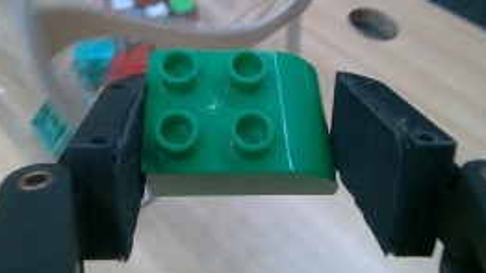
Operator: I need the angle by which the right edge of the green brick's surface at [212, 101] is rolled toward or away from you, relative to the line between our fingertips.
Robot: 1° away
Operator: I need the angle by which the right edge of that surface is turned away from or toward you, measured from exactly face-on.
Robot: 2° away
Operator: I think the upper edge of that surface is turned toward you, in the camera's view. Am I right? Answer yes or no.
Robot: No
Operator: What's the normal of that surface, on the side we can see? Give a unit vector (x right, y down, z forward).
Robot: [0.10, -0.39, -0.92]
